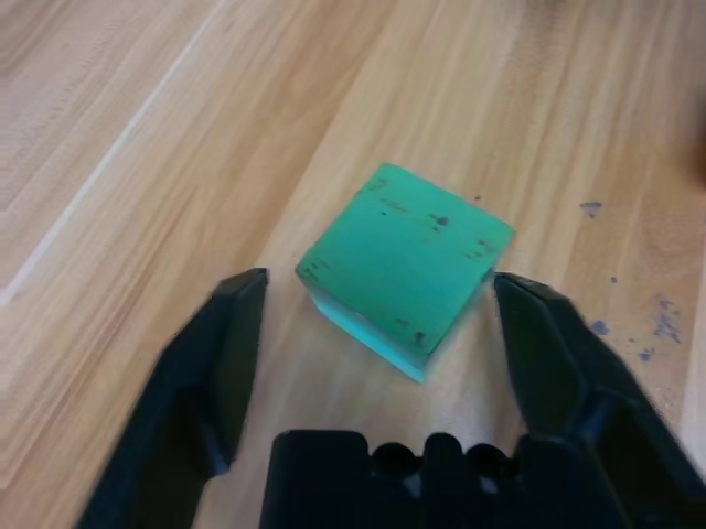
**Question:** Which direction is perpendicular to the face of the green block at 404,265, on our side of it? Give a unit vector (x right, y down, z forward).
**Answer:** [-0.13, -0.43, -0.90]

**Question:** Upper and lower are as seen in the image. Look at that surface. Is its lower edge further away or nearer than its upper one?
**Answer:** nearer

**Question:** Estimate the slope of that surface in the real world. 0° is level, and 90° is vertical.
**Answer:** 1°

